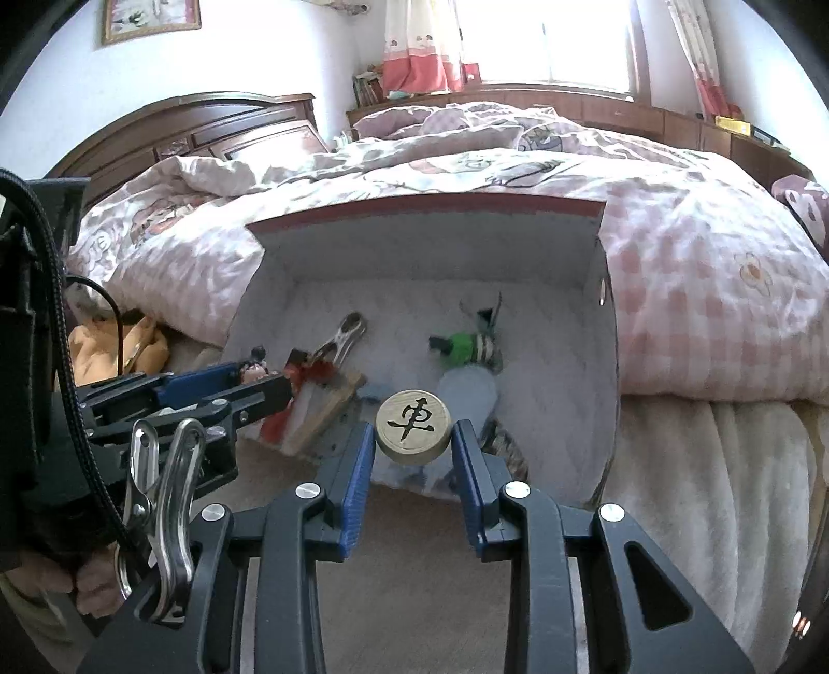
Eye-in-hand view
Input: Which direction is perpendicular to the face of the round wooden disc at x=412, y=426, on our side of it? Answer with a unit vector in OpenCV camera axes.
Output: (-0.09, -0.70, -0.71)
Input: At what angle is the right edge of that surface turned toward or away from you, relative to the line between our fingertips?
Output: 5 degrees toward
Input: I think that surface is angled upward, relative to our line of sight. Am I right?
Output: Yes
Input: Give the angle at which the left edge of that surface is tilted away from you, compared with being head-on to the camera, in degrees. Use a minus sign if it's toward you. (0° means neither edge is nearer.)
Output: 6
